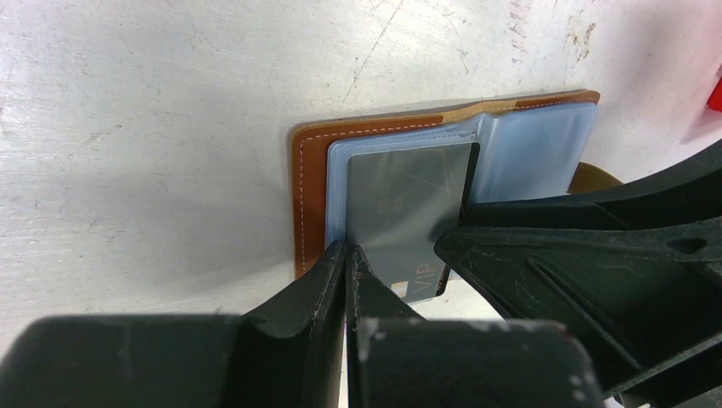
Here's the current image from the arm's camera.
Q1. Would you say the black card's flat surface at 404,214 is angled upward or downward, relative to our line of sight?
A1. down

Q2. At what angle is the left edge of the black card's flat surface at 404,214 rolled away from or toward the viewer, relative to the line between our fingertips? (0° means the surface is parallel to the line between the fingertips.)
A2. 24° toward

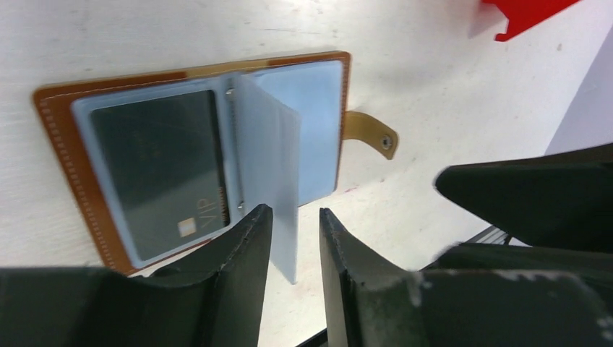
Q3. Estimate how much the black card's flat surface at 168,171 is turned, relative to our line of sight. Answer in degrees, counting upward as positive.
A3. -28

